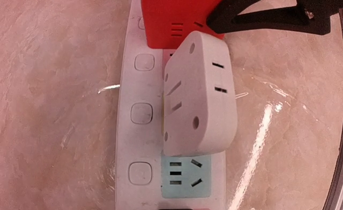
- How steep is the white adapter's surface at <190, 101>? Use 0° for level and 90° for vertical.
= 67°
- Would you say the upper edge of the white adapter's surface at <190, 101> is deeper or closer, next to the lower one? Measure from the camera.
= Deeper
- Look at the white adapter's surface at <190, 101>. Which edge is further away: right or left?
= The left edge
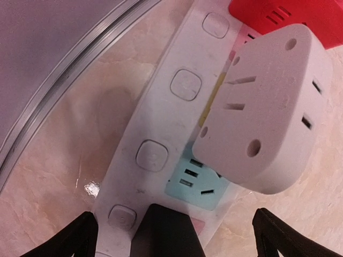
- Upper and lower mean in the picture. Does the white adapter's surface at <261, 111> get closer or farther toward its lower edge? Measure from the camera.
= Closer
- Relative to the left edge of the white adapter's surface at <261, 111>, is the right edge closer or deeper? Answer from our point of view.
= Closer
